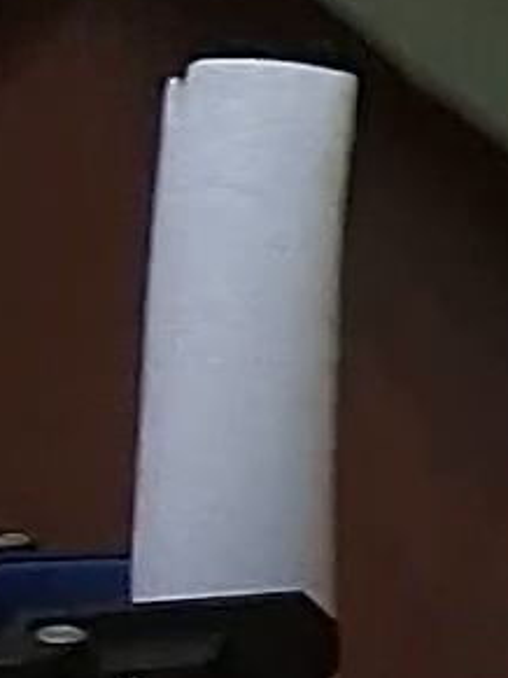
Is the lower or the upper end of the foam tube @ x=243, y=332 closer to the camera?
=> the lower end
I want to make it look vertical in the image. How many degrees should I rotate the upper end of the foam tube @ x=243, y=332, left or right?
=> turn it 3° left
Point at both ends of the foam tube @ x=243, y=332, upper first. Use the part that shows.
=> x=266, y=59 and x=237, y=606
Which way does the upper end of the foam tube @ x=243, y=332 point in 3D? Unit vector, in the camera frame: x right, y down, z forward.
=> (0.06, -0.99, 0.13)
